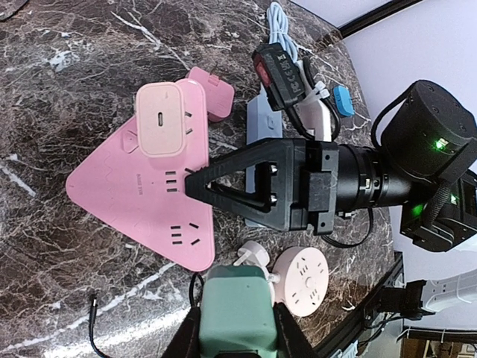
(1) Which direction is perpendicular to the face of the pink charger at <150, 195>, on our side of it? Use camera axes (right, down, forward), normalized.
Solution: [0.20, 0.13, -0.97]
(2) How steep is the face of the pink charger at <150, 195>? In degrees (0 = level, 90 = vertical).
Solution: 31 degrees.
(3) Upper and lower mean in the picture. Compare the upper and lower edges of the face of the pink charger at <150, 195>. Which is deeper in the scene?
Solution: Lower.
